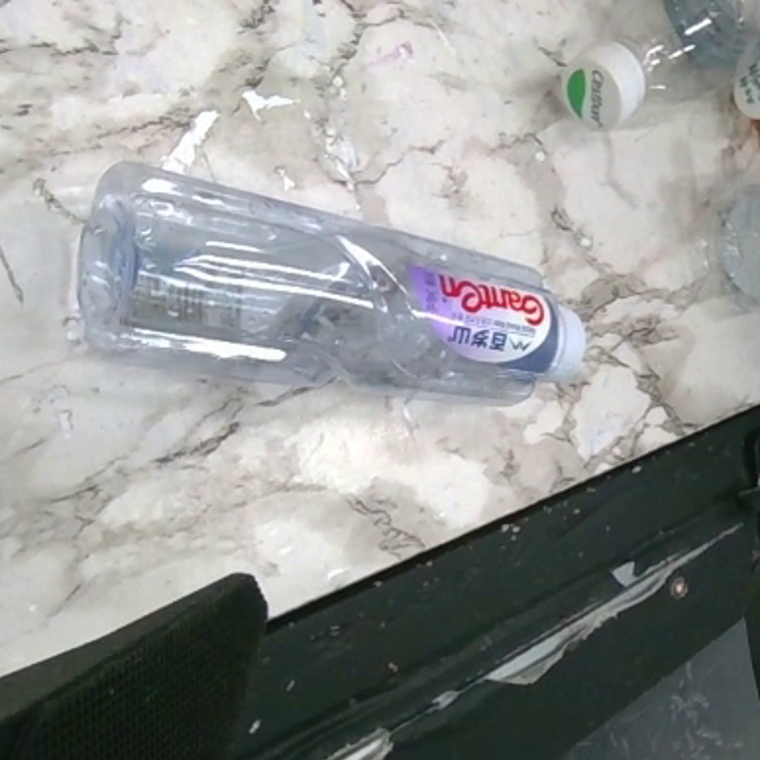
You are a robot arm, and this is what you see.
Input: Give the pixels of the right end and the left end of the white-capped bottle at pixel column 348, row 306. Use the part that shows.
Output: column 584, row 347 and column 79, row 260
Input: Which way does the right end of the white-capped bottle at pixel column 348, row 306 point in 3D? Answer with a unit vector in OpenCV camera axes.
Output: x=0.88, y=0.10, z=0.46
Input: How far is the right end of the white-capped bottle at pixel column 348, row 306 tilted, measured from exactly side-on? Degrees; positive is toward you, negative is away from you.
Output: -27
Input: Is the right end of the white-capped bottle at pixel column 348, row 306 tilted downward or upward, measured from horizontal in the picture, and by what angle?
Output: down by 10°
